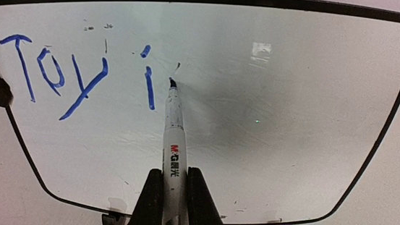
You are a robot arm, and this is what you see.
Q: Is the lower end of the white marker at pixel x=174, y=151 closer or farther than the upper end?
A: closer
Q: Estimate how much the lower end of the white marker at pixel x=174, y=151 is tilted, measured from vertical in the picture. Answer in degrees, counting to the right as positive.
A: 0
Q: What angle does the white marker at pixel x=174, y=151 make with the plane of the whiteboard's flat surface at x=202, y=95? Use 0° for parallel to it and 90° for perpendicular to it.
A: 81 degrees
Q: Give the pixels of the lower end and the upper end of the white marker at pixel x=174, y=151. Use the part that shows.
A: x=174, y=224 and x=173, y=78
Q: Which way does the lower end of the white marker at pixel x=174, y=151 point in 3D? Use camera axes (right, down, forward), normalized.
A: [0.09, 0.68, -0.73]
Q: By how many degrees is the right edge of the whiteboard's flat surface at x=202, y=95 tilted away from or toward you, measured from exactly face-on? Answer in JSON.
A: {"direction": "toward", "degrees": 2}
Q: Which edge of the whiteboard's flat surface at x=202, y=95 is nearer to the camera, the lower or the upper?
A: the upper edge
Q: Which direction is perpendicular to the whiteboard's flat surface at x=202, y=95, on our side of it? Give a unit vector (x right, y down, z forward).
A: [-0.04, 0.60, -0.80]
